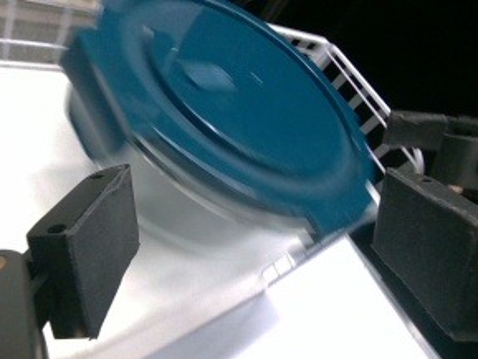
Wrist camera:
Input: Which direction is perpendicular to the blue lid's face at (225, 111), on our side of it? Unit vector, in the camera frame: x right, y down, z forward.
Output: x=0.54, y=-0.58, z=-0.61
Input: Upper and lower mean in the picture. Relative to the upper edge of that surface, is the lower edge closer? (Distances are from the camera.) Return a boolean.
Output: true
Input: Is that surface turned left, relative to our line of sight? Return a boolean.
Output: false
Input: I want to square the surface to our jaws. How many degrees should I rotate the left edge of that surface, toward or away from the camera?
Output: turn it away from the camera by 32°
